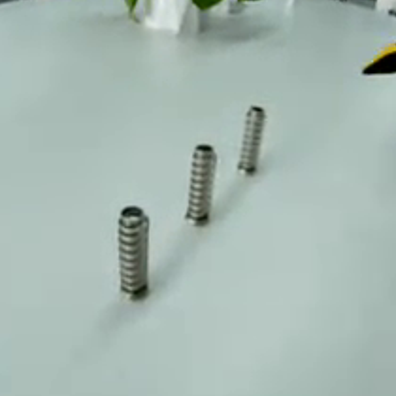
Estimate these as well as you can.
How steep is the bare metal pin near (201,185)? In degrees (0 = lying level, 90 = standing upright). 89 degrees
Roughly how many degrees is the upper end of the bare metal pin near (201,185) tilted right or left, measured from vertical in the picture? 6 degrees right
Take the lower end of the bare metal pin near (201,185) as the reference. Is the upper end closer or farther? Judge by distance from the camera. closer
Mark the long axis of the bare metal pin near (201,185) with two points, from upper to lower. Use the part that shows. (205,145) and (197,225)
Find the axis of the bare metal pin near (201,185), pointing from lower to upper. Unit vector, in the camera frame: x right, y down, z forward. x=0.08, y=-0.78, z=-0.62
